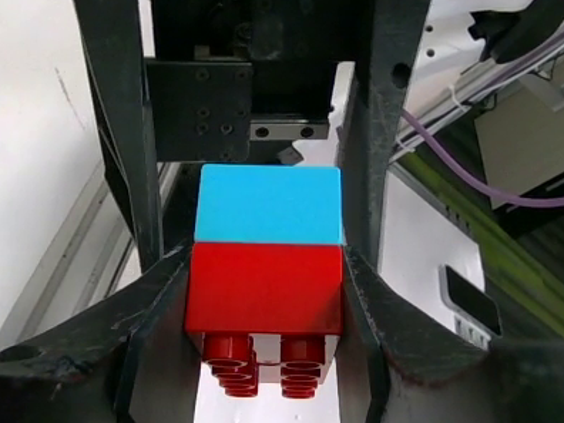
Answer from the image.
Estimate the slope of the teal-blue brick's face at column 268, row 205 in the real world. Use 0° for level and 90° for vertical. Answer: 43 deg
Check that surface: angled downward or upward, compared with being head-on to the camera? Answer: up
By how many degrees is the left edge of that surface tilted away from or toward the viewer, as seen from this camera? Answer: away by 2 deg
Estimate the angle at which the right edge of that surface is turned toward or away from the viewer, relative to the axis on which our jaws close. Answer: 0 deg
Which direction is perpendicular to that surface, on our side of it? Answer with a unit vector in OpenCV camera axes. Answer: x=-0.02, y=-0.41, z=-0.91
